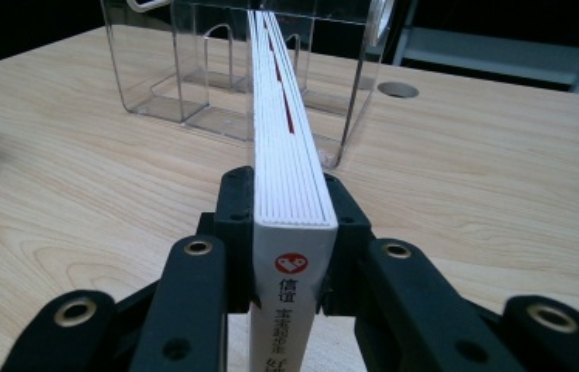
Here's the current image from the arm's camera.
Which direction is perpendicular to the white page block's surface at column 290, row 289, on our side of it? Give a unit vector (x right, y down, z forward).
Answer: (0.11, 0.54, -0.84)
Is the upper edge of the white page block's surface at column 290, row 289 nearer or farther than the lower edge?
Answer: nearer
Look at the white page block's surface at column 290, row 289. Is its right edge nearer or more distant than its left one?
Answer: more distant
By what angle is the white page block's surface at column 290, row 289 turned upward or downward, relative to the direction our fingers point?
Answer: 15 degrees down
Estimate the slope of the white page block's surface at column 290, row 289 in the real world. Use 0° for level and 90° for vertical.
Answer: 83 degrees
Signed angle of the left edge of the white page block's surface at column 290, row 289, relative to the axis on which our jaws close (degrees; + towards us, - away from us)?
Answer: 1
